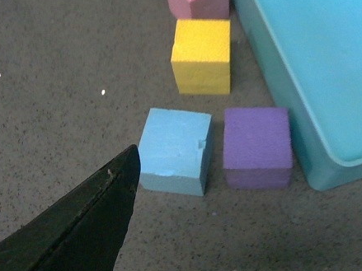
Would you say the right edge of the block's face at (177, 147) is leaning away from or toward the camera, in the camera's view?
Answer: Toward
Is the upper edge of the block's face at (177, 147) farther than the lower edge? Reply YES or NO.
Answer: YES
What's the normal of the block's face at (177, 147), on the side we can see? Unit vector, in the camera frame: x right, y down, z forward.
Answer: (-0.14, -0.42, -0.90)
